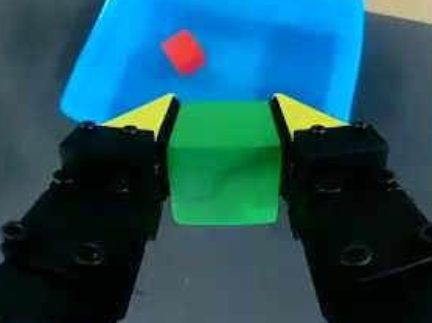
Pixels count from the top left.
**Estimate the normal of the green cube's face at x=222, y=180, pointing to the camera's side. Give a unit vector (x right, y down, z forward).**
[-0.02, 0.57, -0.82]

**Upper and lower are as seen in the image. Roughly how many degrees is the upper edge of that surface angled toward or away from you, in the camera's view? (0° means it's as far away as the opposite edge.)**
Toward me by 38°

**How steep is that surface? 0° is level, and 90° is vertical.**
37°

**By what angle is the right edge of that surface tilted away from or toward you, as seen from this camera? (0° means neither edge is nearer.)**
0°

